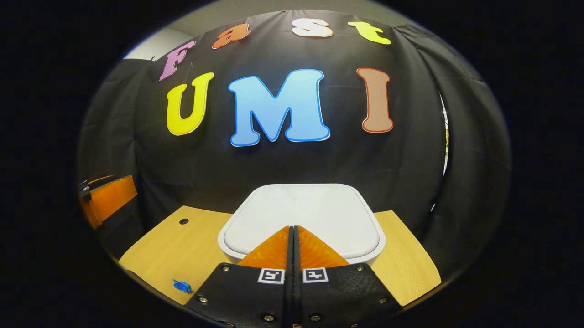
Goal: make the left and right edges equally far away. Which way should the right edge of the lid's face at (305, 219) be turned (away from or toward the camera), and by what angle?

0°

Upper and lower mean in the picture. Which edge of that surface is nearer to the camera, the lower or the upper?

Lower

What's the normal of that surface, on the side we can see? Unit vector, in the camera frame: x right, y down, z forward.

(-0.05, -0.95, -0.29)

